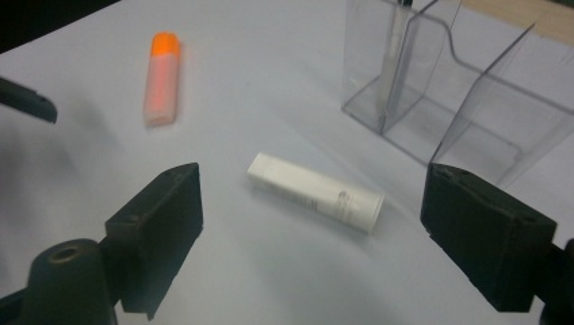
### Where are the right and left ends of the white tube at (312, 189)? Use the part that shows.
(377, 217) and (251, 164)

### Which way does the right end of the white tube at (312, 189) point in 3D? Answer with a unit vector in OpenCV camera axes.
[0.86, 0.34, -0.37]

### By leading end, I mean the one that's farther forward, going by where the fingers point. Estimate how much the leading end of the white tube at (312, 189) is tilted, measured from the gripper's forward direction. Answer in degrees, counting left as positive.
62

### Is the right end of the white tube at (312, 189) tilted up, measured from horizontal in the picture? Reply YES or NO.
NO

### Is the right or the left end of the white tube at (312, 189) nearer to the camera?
The right end

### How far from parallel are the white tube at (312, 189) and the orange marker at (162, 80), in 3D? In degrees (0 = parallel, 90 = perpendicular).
52°

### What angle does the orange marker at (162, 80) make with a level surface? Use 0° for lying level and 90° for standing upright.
2°

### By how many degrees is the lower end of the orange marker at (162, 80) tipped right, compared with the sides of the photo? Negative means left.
-5

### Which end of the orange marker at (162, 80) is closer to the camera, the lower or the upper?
The lower end

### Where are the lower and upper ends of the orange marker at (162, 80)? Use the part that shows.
(158, 126) and (167, 32)

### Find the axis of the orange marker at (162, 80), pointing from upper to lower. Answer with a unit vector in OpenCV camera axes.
[0.16, 0.84, -0.52]

